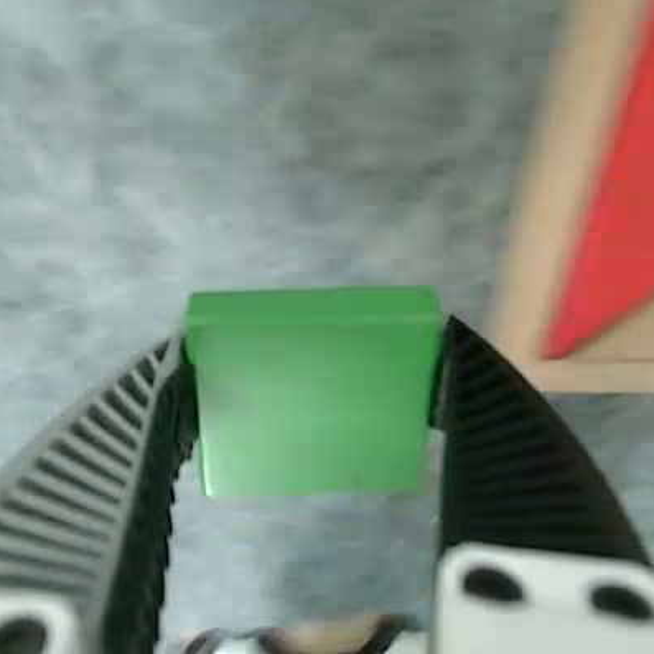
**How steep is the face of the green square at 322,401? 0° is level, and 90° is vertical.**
2 deg

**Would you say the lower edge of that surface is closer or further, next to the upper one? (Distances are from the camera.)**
Further

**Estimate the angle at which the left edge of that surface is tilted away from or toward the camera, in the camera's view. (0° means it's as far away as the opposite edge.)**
Toward by 3 deg

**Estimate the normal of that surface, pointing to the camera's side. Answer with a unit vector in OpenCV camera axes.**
(0.05, 0.55, -0.83)

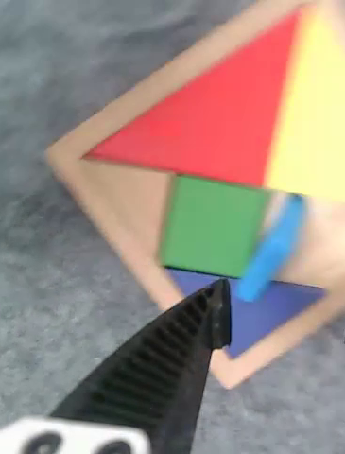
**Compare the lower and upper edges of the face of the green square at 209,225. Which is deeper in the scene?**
Lower

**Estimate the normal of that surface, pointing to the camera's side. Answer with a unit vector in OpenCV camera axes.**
(-0.11, 0.16, -0.98)

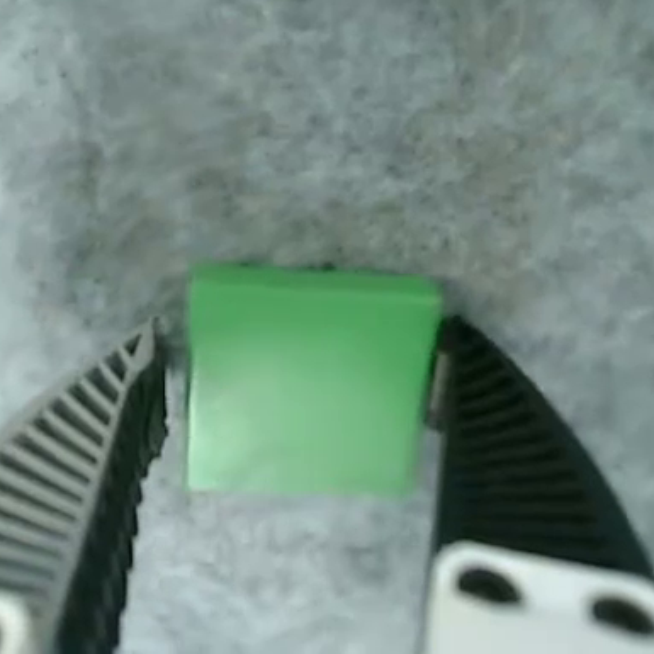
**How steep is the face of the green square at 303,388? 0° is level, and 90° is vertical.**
1 deg

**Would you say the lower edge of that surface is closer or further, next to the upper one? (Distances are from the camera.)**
Further

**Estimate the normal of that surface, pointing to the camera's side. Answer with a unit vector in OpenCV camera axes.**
(0.09, 0.46, -0.88)

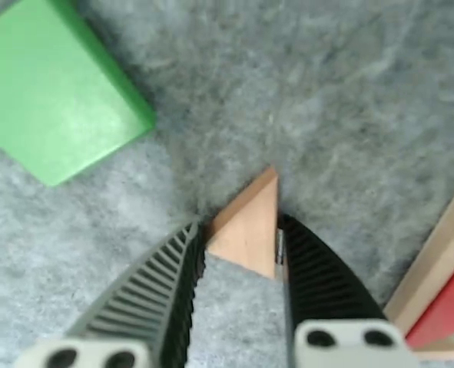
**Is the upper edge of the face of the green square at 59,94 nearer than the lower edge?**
Yes

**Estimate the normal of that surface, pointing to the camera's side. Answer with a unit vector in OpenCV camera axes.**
(0.01, 0.59, -0.81)

